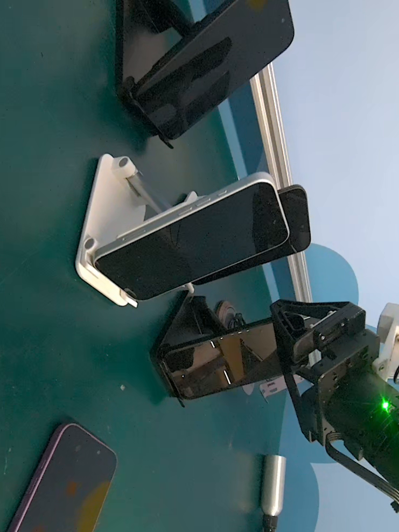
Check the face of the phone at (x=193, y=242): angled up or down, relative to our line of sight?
down
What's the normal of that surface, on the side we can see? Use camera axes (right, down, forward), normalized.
x=0.12, y=0.76, z=-0.64
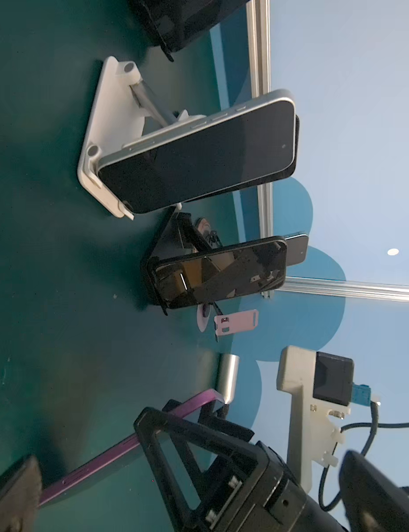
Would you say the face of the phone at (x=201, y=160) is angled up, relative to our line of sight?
nope
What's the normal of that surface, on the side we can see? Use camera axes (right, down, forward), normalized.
x=0.14, y=0.90, z=-0.41
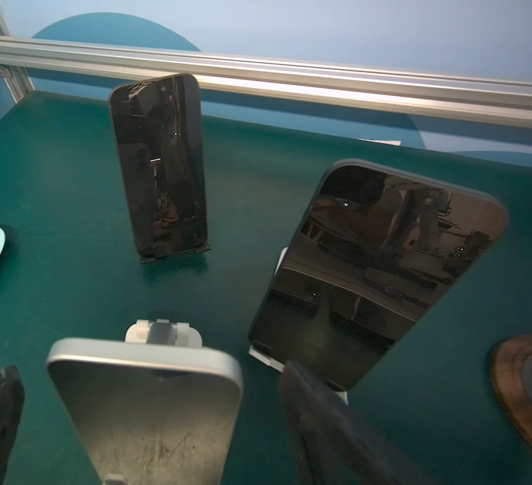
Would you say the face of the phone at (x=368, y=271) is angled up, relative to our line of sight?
nope
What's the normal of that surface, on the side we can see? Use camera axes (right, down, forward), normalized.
x=-0.13, y=0.50, z=-0.86
